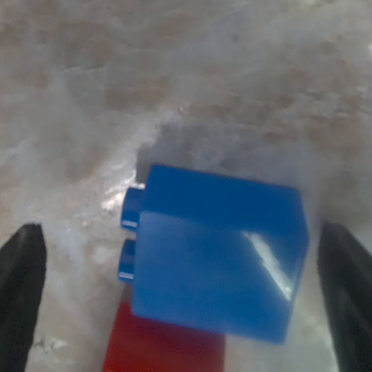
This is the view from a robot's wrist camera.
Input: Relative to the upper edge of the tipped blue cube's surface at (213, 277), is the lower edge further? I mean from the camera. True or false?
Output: true
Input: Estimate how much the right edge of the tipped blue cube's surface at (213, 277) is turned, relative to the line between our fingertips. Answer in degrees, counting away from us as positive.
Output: -7
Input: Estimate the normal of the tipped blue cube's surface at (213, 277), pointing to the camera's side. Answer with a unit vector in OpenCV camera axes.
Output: x=-0.10, y=0.57, z=-0.81
